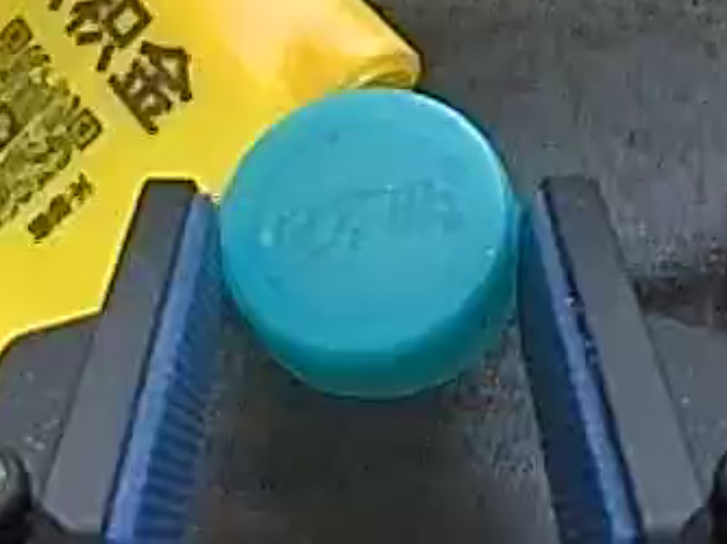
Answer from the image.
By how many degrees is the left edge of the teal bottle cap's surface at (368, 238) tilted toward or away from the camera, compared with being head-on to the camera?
10 degrees away
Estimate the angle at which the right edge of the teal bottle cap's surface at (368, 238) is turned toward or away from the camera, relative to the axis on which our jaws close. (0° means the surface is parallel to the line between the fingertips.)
9 degrees toward
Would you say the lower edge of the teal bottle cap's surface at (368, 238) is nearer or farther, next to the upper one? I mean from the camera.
Nearer
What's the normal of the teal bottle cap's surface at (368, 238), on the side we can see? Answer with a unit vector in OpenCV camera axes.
(-0.16, -0.32, -0.93)
